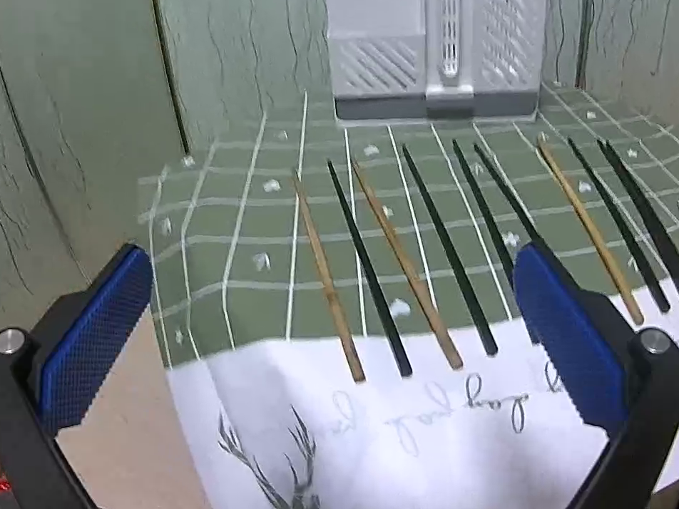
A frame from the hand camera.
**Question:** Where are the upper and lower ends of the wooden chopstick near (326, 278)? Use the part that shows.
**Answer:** (293, 173) and (360, 382)

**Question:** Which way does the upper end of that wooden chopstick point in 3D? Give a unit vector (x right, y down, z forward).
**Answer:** (-0.24, -0.66, 0.71)

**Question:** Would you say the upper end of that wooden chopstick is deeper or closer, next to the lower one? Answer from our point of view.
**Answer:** Deeper.

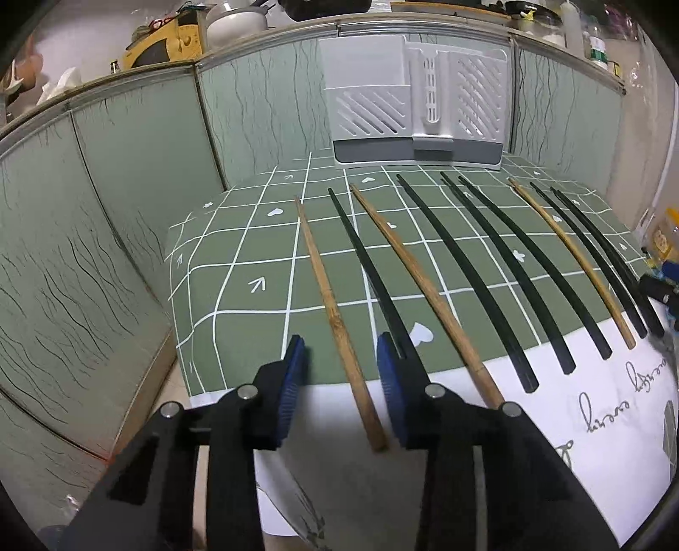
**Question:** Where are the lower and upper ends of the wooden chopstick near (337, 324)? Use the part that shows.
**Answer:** (381, 450) and (296, 196)

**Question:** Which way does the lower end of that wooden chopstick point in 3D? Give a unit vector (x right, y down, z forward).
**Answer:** (0.26, 0.63, -0.73)

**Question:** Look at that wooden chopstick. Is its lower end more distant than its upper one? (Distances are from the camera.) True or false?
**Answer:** False.

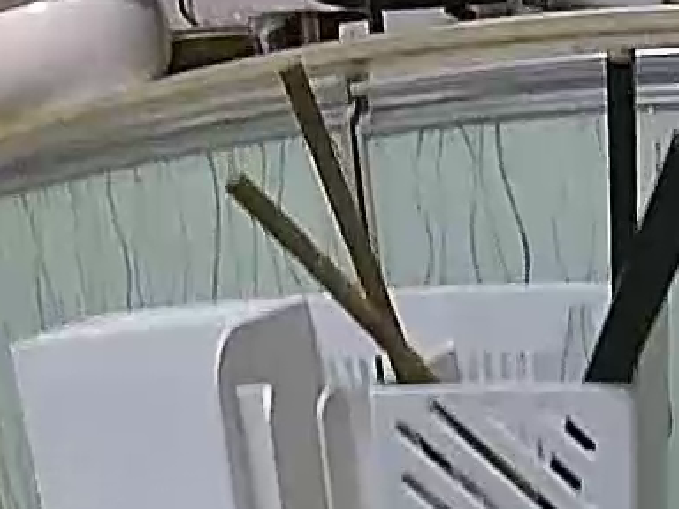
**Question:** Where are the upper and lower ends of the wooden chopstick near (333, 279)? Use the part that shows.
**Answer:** (232, 176) and (431, 386)

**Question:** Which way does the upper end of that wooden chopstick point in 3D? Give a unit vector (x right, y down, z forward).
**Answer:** (-0.64, -0.71, -0.28)

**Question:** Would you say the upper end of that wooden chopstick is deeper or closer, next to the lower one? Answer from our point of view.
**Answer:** Closer.

